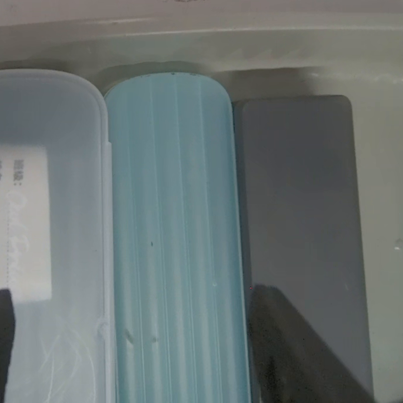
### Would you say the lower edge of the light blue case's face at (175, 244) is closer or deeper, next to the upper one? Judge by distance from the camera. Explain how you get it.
Normal (right, down, forward): (0.59, 0.15, -0.79)
Result: Deeper.

